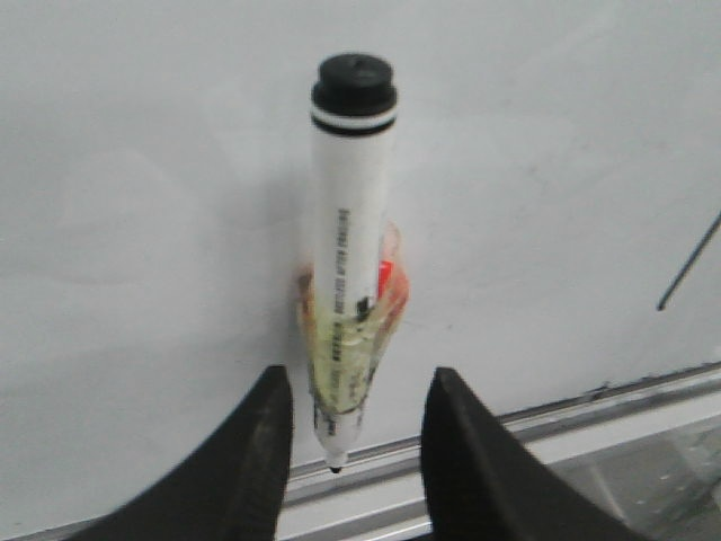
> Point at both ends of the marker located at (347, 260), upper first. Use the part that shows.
(361, 53) and (332, 471)
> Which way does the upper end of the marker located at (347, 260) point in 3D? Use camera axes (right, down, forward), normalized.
[0.07, -0.74, -0.67]
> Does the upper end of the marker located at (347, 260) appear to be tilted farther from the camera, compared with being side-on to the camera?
No.
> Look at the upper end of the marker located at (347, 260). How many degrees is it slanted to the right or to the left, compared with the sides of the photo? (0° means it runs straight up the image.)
4 degrees right.
